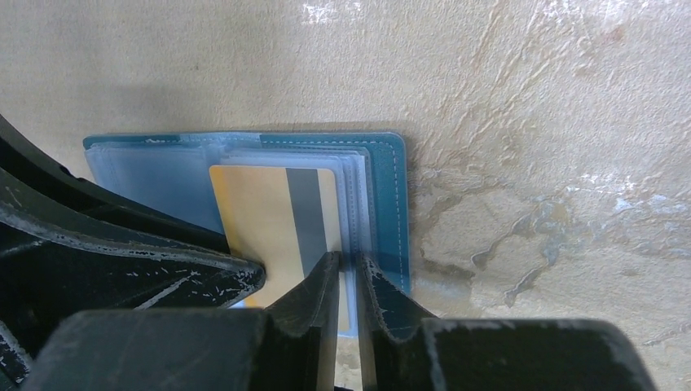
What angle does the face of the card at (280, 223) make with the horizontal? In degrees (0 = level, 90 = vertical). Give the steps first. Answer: Normal (right, down, forward): [-0.26, 0.41, -0.88]
Up: [-0.32, 0.40, -0.86]
Result: 4 degrees.
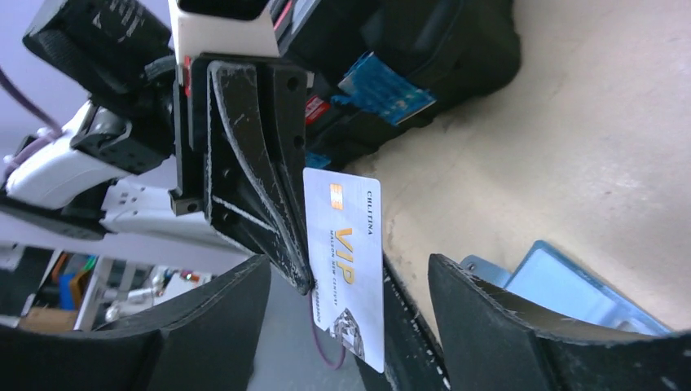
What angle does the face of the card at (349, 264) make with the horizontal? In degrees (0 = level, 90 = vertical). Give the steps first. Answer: Normal (right, down, forward): [-0.76, 0.17, -0.63]
Up: [-0.85, -0.27, -0.46]
Result: 28 degrees.
